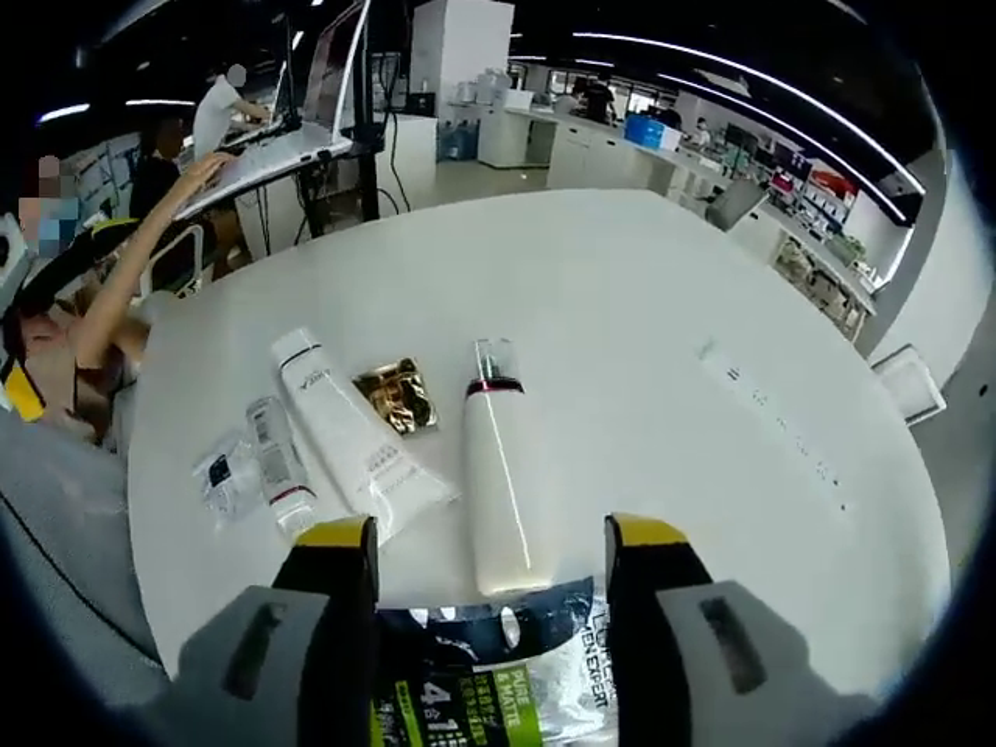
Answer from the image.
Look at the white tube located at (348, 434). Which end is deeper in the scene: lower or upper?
upper

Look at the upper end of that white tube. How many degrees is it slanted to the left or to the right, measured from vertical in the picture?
left by 37 degrees

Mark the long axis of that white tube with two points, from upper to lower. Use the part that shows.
(283, 336) and (423, 525)

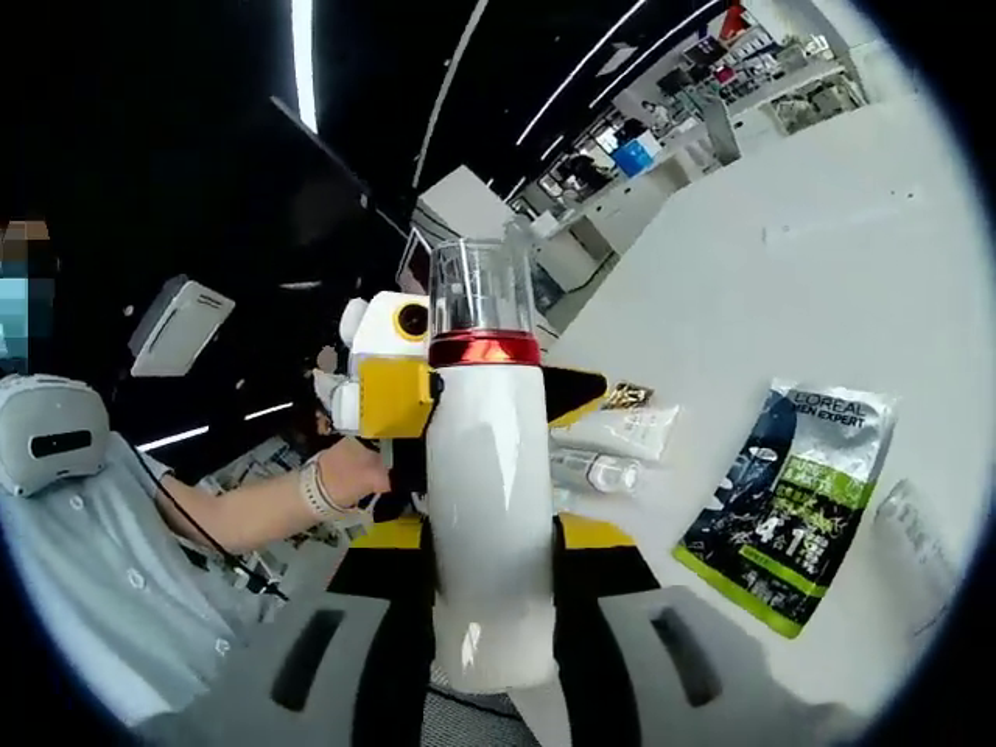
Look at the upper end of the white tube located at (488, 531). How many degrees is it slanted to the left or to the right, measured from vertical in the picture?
left by 1 degree

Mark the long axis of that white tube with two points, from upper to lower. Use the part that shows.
(486, 364) and (492, 692)

